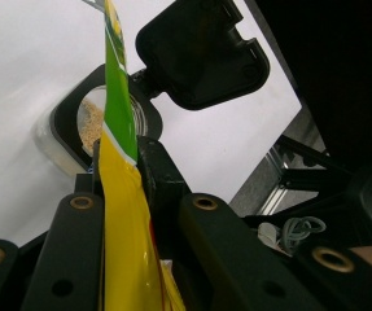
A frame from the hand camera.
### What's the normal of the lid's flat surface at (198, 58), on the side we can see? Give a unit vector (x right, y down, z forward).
(-0.42, 0.68, -0.60)

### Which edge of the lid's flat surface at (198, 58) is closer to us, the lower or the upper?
Upper

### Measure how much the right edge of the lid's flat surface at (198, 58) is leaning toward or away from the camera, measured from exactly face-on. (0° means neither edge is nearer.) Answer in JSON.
{"direction": "toward", "degrees": 25}

